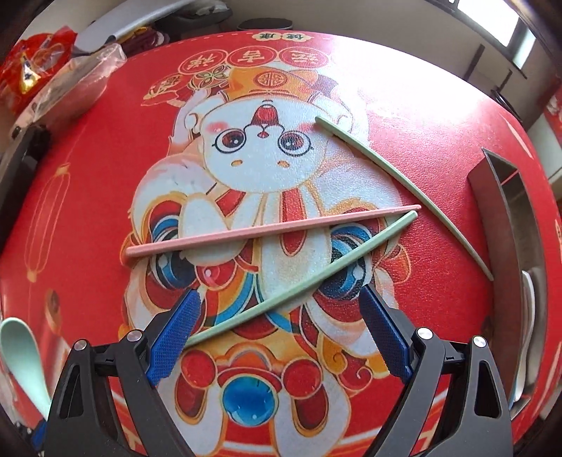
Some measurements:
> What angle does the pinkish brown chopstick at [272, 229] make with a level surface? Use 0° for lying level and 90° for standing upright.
0°
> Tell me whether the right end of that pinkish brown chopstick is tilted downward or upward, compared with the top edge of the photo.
upward
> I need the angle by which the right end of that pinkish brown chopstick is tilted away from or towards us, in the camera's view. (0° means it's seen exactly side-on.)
3° away from us
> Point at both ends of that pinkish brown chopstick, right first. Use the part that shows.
[420, 207] and [124, 253]
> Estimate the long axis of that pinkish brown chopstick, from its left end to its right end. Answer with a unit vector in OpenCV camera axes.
(0.99, -0.15, 0.07)
